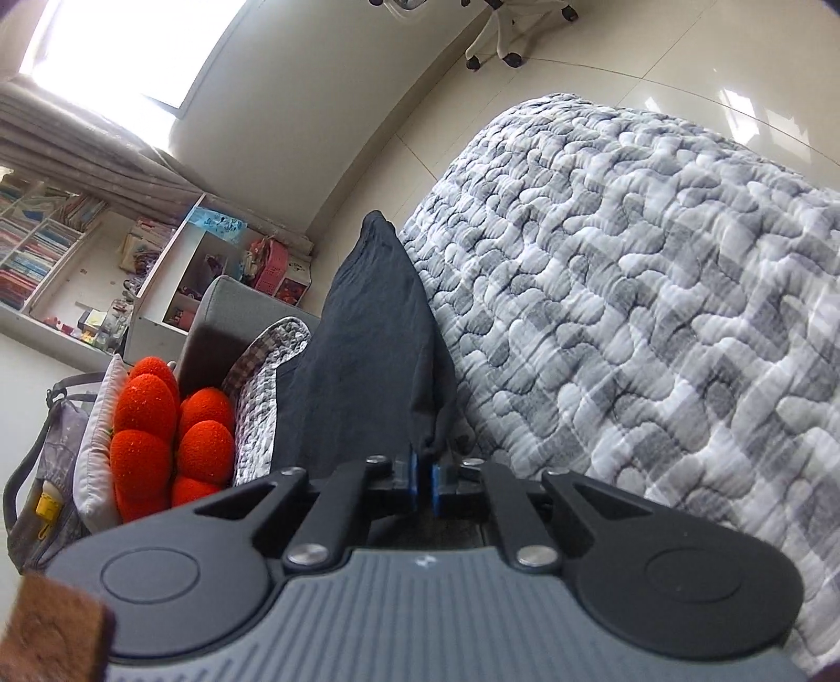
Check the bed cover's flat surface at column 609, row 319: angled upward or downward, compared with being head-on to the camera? up
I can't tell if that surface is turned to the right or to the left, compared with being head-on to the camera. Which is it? left
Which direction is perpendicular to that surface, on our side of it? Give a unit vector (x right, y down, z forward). x=-0.75, y=-0.35, z=-0.55
